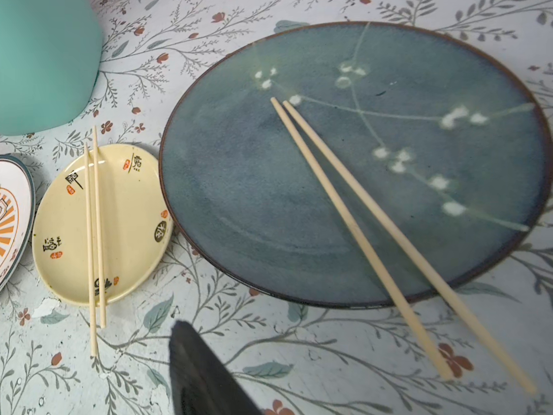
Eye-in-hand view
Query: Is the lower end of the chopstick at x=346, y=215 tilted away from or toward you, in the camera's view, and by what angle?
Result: 33 degrees toward me.
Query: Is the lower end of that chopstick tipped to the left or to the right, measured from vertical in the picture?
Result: To the right.
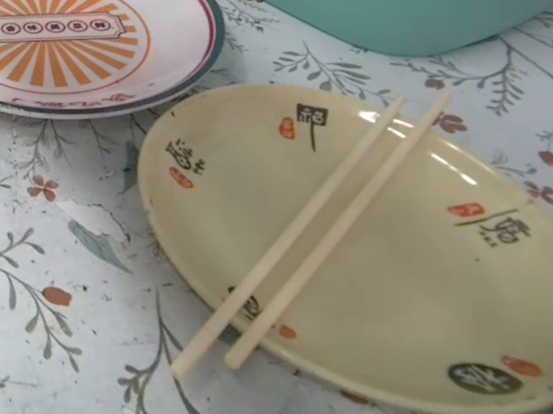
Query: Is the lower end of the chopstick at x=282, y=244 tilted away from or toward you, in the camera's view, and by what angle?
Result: 52 degrees toward me.
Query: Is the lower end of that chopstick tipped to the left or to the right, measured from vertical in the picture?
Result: To the left.
